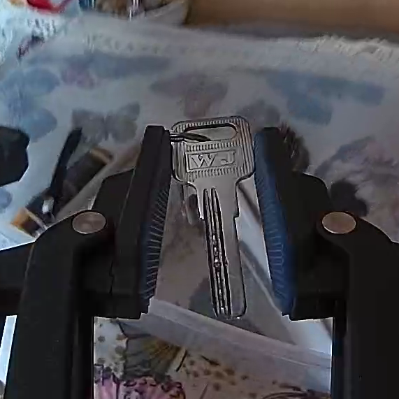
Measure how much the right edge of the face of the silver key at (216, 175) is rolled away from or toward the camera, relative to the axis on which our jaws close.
toward the camera by 1 degree
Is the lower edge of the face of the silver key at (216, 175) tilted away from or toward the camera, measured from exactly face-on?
toward the camera
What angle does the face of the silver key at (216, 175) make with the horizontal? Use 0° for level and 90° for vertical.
16 degrees
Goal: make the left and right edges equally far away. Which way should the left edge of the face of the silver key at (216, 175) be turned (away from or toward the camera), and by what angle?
0 degrees
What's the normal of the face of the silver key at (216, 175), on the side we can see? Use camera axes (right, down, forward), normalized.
(-0.03, -0.34, -0.94)
